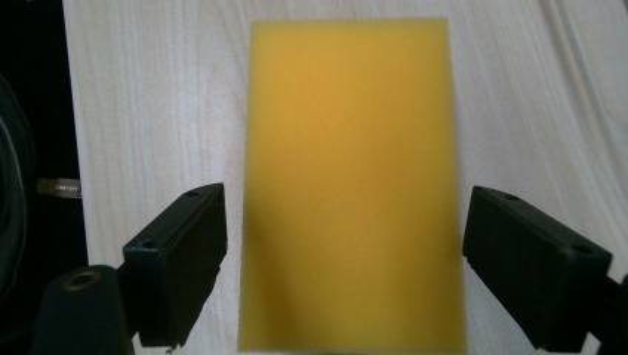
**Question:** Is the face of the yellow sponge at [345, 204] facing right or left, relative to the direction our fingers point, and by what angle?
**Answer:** 3 deg left

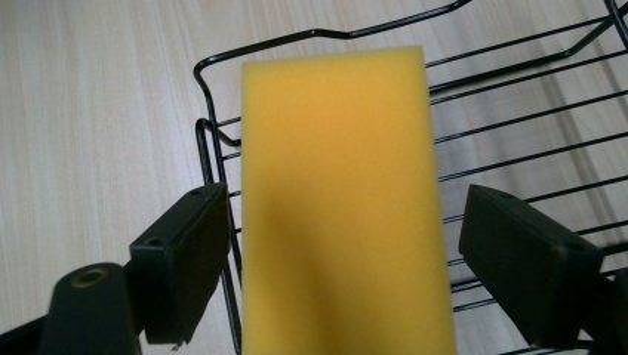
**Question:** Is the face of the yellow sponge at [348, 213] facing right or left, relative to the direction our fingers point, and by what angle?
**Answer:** 6 deg left

